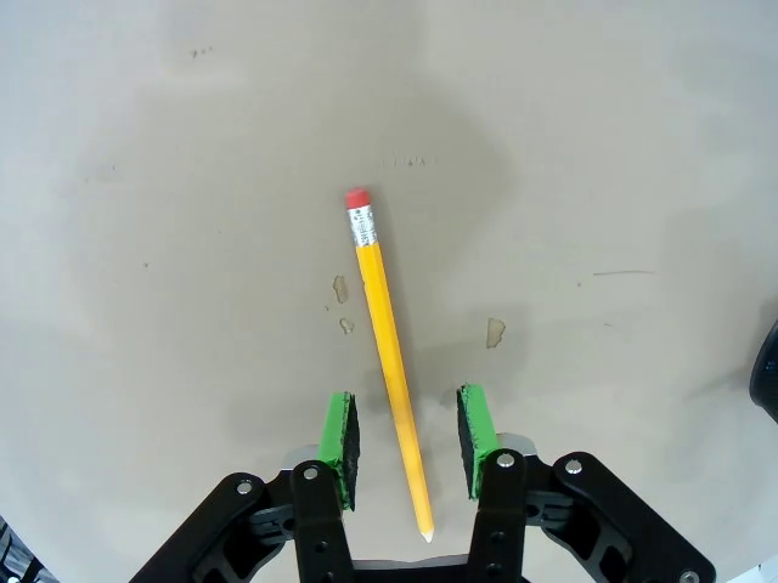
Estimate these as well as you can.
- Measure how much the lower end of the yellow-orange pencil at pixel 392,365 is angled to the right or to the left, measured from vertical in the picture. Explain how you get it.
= Ends: lower 430,541; upper 355,189
Result: Right by 12 deg.
